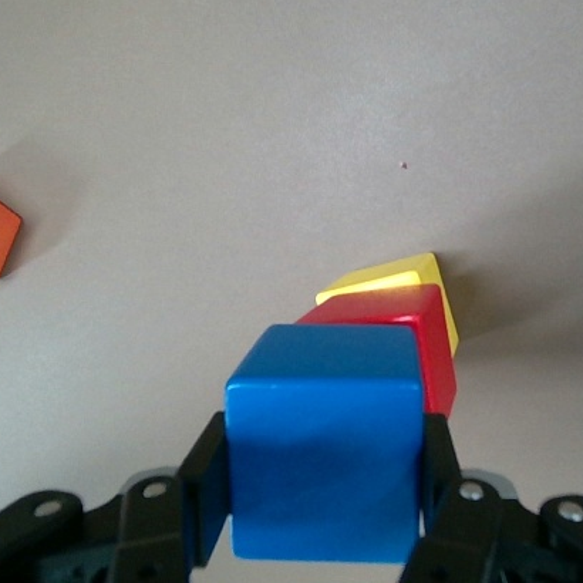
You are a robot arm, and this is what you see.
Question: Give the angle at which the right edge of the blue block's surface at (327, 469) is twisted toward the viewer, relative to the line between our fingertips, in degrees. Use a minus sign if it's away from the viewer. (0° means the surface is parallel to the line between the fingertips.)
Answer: 3

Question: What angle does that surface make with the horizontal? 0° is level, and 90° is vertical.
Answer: 13 degrees

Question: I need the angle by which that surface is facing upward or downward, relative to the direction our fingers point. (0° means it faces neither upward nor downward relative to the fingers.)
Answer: 1 degree upward

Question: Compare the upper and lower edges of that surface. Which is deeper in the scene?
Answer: The lower edge

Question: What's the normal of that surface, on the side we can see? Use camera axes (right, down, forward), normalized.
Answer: (-0.19, 0.18, -0.97)

